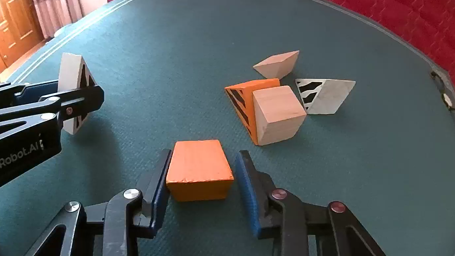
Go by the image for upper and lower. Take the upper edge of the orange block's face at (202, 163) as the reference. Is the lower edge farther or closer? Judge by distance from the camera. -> closer
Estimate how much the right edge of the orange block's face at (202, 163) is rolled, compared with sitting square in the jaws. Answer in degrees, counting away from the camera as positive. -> -2
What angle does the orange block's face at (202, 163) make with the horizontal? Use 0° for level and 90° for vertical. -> 33 degrees
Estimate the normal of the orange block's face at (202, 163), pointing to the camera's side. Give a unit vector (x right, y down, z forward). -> (0.01, -0.91, -0.41)
